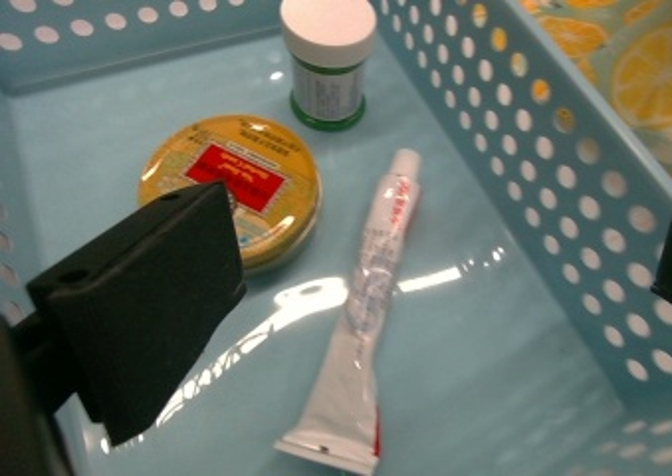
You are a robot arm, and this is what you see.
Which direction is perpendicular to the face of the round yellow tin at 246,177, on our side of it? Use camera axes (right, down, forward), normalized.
[-0.04, -0.41, -0.91]
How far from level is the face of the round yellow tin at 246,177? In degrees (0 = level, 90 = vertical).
2°
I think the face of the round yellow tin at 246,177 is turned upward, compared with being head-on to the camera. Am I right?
Yes
